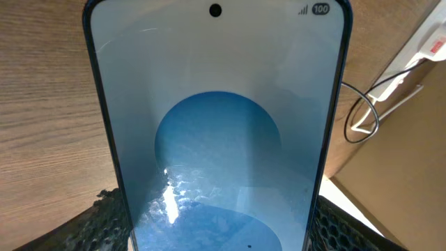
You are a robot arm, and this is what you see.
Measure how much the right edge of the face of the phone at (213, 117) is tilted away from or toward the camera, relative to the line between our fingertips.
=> 0°
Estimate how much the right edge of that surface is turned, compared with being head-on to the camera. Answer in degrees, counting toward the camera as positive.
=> 2
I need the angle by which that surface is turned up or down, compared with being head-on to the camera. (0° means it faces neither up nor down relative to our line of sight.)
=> Down by 19°
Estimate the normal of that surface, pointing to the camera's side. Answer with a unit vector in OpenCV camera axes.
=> x=0.00, y=0.36, z=-0.93
